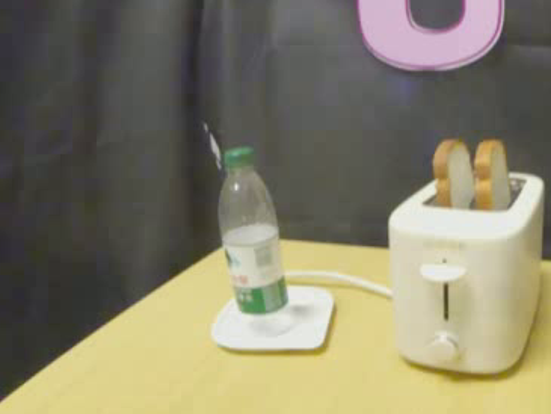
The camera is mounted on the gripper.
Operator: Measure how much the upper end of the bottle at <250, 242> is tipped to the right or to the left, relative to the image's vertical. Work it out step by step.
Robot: Ends: upper <238, 146>; lower <270, 336>
Result: Left by 10 degrees.
